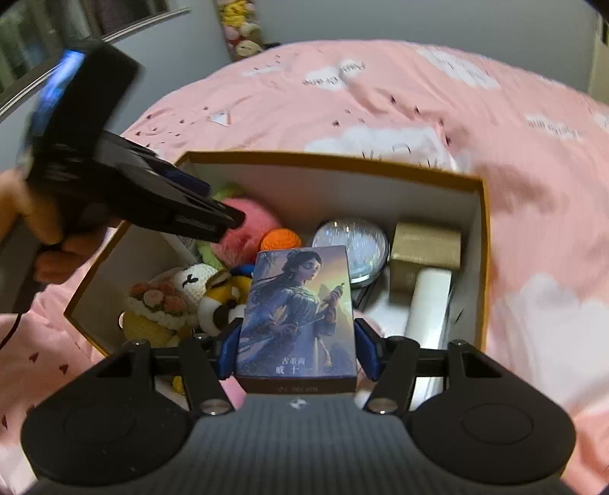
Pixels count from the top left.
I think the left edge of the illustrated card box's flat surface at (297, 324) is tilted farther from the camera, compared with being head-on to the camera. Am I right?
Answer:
Yes.
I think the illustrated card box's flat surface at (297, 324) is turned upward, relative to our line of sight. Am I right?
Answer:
Yes.
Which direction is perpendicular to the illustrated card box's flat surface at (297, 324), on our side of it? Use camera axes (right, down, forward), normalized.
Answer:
x=-0.11, y=-0.75, z=-0.65
